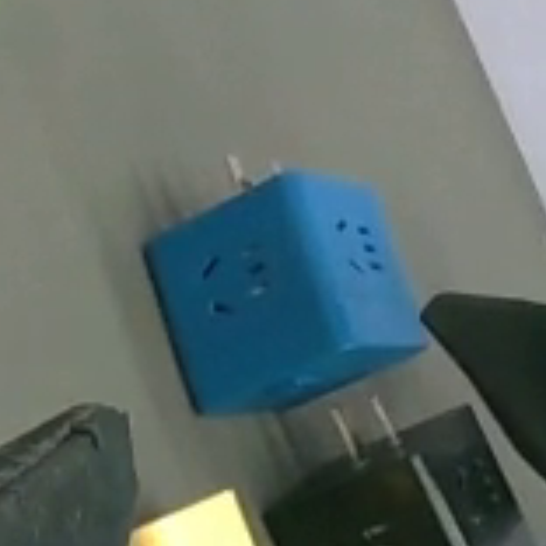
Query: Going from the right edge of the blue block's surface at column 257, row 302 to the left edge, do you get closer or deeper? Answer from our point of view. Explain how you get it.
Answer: Normal (right, down, forward): (-0.53, -0.07, -0.85)
Result: deeper
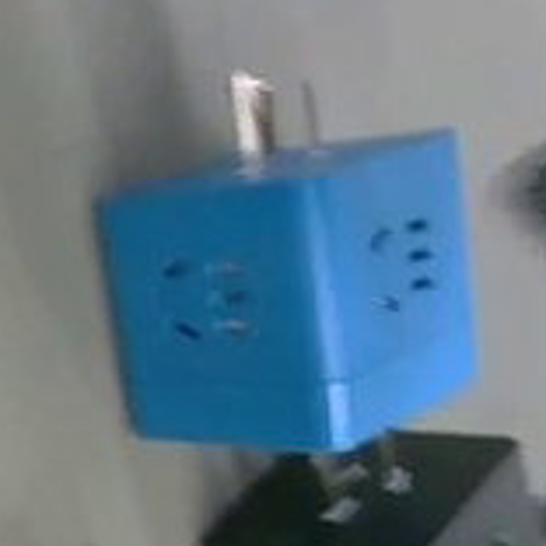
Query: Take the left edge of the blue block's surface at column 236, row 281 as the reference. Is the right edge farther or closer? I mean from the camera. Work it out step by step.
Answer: Normal (right, down, forward): (-0.56, 0.19, -0.80)
Result: closer
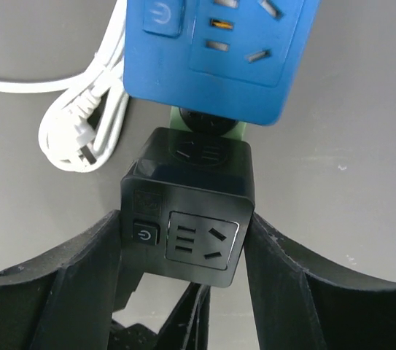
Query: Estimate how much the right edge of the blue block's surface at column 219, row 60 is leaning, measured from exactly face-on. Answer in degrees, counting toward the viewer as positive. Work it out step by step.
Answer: Normal (right, down, forward): (-0.15, 0.44, -0.88)
Result: 5
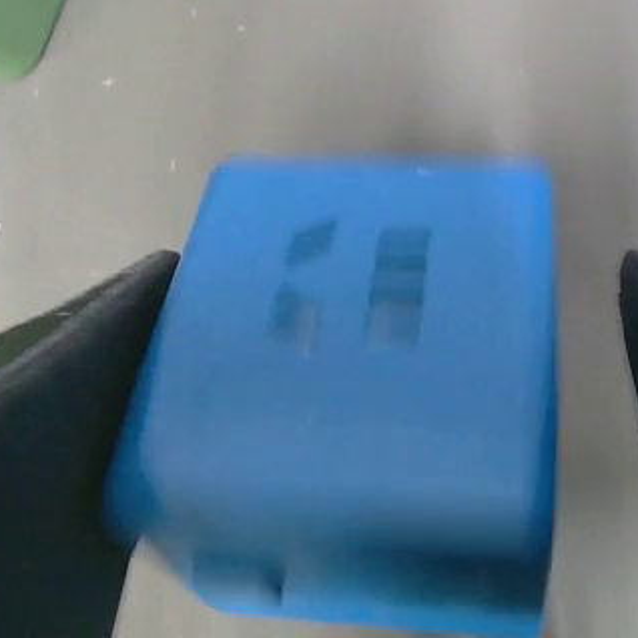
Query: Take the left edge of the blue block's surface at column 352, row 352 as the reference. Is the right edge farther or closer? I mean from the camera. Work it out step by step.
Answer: Normal (right, down, forward): (-0.16, -0.47, -0.87)
Result: closer
